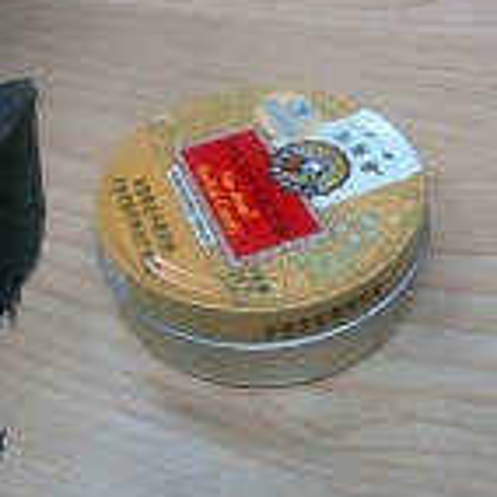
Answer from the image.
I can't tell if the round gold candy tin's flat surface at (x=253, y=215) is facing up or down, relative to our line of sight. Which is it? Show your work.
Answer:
Normal (right, down, forward): [-0.06, -0.68, -0.73]
Result: up
